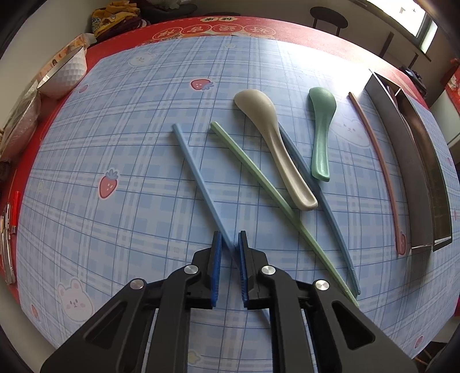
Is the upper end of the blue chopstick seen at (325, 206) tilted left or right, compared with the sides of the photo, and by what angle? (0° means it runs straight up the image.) left by 26 degrees
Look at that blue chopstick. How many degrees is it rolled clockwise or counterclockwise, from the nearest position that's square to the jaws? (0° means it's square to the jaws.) counterclockwise by 28 degrees
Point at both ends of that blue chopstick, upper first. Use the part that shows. (275, 125) and (359, 294)
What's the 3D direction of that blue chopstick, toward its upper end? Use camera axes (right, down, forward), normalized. (-0.40, -0.86, 0.32)
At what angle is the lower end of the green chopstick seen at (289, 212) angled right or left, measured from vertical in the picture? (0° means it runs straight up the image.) right by 38 degrees
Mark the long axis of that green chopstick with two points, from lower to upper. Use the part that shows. (356, 307) and (211, 122)
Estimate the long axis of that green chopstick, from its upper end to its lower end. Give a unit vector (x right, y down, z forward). (0.59, 0.75, -0.29)
